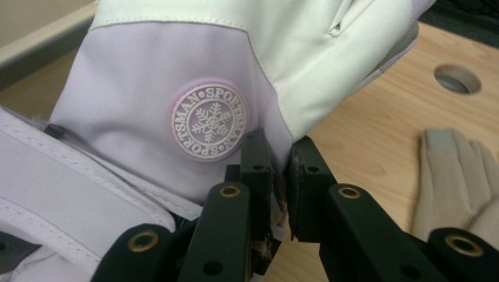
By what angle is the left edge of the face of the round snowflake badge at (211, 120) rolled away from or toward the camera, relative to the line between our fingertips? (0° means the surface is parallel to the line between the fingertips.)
Toward by 10°

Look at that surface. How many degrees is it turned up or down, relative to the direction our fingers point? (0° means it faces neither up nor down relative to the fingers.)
Down by 3°

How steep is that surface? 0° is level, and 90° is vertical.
54°

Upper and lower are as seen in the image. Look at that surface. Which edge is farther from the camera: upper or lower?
Lower

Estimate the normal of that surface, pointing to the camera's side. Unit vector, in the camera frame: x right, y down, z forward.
x=0.18, y=0.35, z=-0.92

